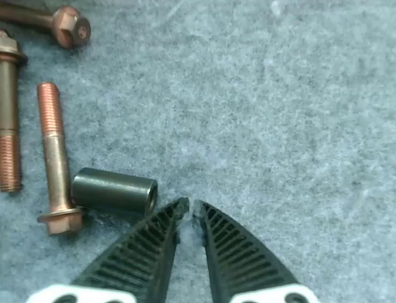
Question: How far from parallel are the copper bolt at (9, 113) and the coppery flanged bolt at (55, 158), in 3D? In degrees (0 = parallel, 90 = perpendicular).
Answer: 14°.

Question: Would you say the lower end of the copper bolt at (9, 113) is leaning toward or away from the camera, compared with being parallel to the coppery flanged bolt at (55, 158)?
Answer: Away.

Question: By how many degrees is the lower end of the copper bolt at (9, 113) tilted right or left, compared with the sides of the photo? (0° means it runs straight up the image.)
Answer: Left by 1°.

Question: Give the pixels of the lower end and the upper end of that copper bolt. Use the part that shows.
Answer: (9, 191) and (11, 31)

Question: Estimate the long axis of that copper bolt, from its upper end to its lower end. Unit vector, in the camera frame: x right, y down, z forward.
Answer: x=0.04, y=1.00, z=-0.07

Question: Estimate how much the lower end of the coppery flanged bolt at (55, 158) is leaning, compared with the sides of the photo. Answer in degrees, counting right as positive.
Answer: 6

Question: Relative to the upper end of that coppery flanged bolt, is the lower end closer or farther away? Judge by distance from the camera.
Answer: Closer.

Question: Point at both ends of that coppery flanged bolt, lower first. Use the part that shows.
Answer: (63, 233) and (47, 82)

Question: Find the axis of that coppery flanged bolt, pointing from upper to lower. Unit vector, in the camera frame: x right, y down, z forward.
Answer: x=0.21, y=0.95, z=-0.24

